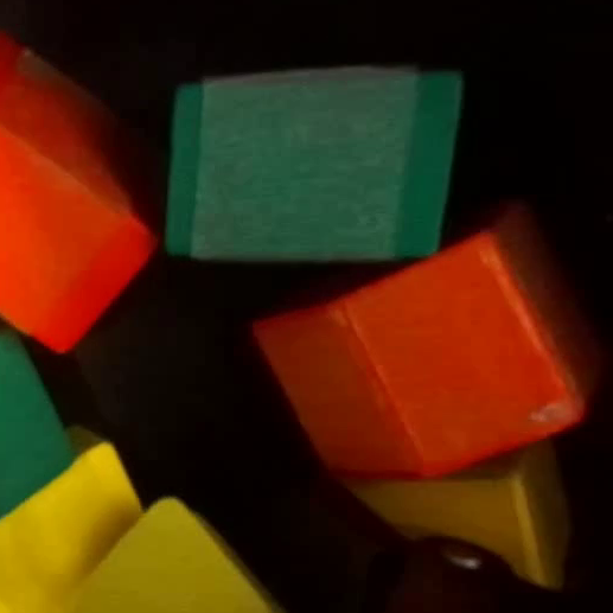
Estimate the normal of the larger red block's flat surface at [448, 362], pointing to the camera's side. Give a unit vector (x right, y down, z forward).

x=0.01, y=0.20, z=-0.98

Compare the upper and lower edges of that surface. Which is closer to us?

Upper.

